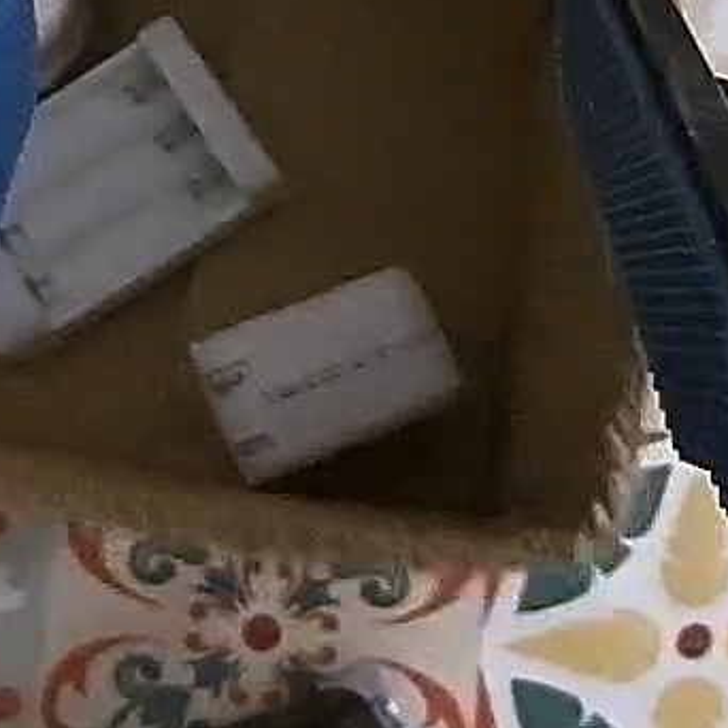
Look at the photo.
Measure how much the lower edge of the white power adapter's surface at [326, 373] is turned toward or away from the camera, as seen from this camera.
Toward by 5 degrees
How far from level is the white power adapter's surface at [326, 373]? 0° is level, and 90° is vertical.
3 degrees
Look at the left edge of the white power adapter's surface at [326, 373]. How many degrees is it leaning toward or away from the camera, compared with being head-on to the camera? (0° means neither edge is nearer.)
Toward by 1 degree
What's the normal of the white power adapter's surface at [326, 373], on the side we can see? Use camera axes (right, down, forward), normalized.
(0.04, -0.10, -0.99)
